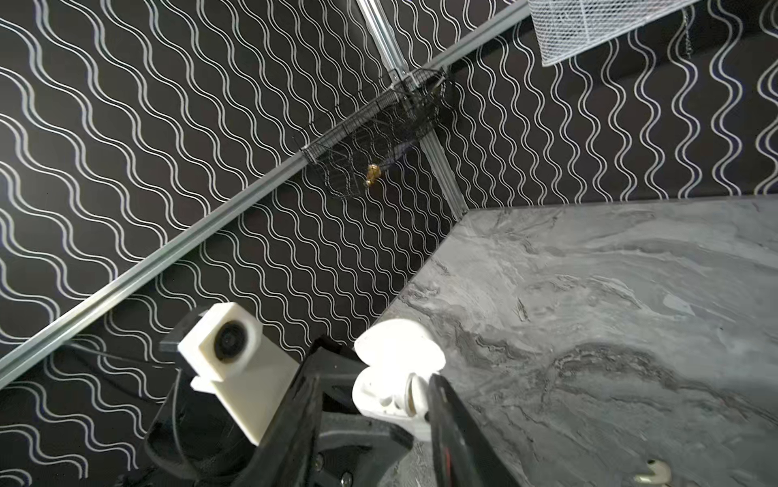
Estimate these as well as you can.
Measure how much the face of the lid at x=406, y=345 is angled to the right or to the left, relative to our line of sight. 24° left
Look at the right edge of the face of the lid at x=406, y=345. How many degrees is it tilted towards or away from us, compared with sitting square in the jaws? 30° towards
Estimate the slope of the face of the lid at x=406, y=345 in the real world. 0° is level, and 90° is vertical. 33°
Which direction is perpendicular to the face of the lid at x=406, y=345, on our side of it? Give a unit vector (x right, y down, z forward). x=-0.46, y=-0.38, z=-0.81
